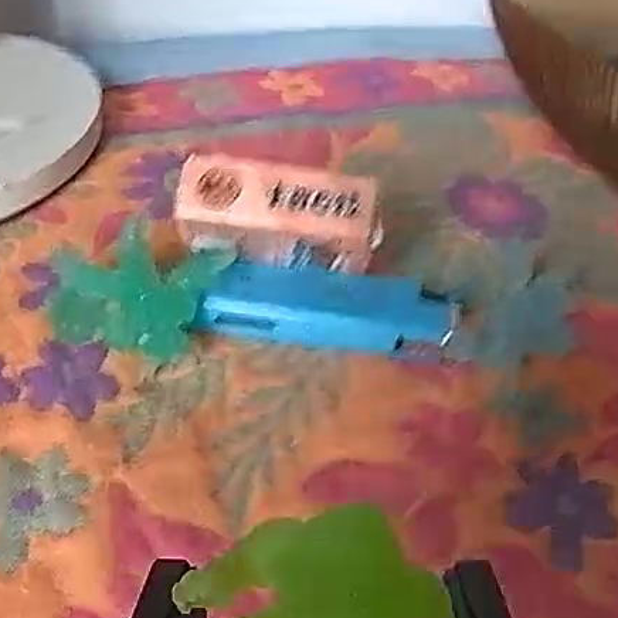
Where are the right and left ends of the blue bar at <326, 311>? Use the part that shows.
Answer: <457, 332> and <196, 292>
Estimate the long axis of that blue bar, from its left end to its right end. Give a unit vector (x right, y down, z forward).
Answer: x=0.99, y=0.15, z=-0.02
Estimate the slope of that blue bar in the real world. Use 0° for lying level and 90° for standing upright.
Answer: 0°
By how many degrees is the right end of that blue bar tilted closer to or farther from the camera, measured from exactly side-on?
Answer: 0°
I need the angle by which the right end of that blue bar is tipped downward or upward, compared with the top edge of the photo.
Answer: 9° down
